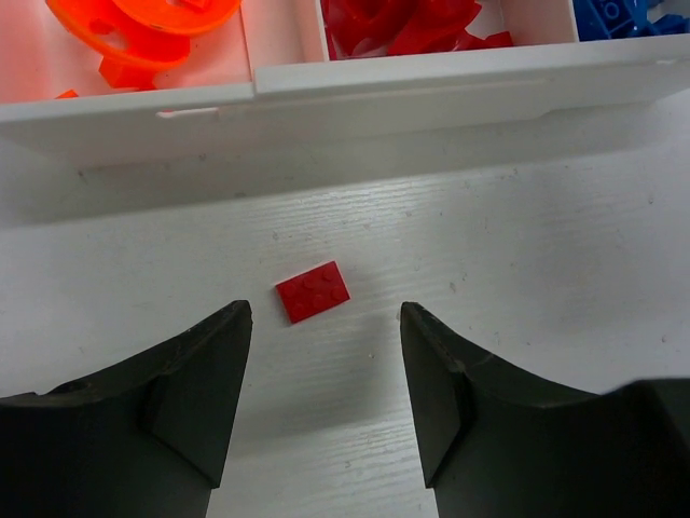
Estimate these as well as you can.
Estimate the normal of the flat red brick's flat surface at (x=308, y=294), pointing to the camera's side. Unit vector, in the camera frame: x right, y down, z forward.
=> [0.15, -0.09, -0.99]
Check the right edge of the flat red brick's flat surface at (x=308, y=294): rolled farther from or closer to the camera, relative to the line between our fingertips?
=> farther from the camera
